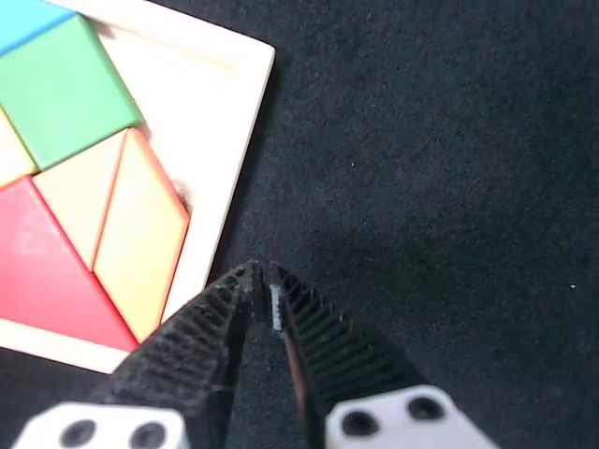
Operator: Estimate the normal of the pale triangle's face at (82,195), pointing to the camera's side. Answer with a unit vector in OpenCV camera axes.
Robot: (0.06, 0.14, -0.99)
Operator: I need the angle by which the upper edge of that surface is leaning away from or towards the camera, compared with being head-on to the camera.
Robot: towards by 5°
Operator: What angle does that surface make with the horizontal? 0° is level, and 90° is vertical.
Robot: 2°
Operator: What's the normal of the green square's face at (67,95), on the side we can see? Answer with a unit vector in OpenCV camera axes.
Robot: (0.08, 0.14, -0.99)
